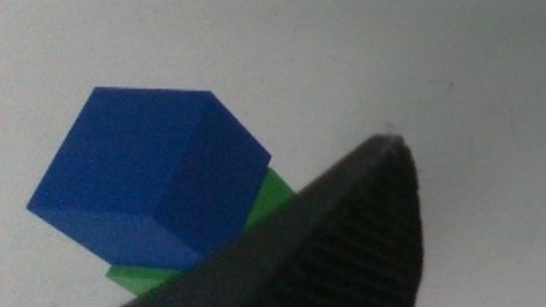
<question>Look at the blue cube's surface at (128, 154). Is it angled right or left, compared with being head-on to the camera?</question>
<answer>Left.</answer>
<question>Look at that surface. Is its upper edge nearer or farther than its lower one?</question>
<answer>Farther.</answer>
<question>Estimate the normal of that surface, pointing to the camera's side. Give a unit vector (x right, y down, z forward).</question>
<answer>[-0.42, -0.45, -0.78]</answer>
